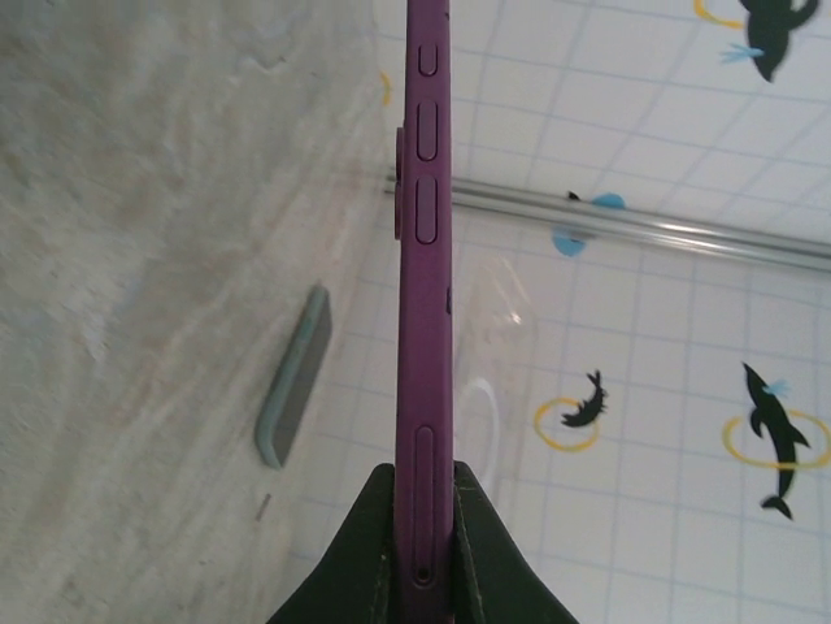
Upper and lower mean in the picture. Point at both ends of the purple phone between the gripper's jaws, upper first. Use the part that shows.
(425, 0) and (424, 621)

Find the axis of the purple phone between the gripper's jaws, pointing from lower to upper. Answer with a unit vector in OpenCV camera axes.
x=0.01, y=-0.97, z=0.25

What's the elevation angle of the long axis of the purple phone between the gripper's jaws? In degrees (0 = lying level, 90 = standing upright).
12 deg

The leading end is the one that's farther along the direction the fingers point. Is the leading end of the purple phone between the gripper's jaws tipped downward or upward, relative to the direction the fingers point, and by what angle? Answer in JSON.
{"direction": "up", "degrees": 48}

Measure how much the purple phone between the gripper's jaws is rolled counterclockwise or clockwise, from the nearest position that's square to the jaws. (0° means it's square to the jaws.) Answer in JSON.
{"direction": "CW", "degrees": 1}

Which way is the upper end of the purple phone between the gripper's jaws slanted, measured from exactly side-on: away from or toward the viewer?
Away

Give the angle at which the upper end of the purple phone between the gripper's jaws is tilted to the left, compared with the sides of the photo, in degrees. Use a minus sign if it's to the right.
0

